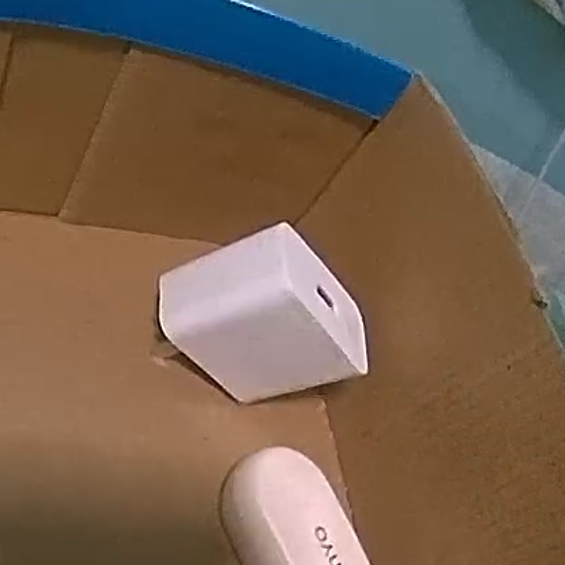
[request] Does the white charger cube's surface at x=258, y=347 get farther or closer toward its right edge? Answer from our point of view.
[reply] closer
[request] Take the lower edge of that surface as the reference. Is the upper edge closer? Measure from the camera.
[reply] yes
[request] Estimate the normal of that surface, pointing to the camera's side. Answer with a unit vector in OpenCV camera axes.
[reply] [-0.10, 0.74, -0.67]
